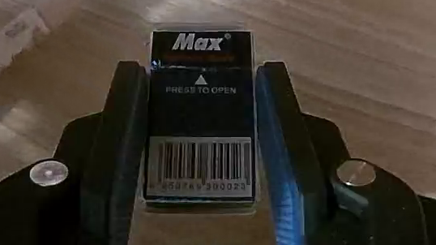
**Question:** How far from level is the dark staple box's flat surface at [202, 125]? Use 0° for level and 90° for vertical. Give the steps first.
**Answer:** Normal (right, down, forward): x=0.07, y=-0.40, z=-0.91
Up: x=0.04, y=-0.30, z=-0.95
Result: 6°

